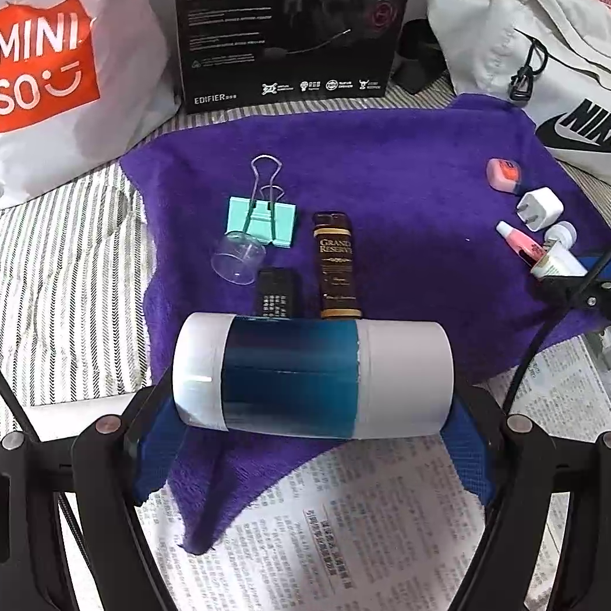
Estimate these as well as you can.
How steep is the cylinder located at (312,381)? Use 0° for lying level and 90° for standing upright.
1 deg
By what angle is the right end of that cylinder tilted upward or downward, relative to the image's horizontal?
3 deg down
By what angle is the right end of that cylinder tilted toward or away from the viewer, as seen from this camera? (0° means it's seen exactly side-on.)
3 deg away
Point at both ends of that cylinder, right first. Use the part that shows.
(453,382) and (172,366)
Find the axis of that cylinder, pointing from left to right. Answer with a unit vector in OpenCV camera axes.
x=1.00, y=0.07, z=0.01
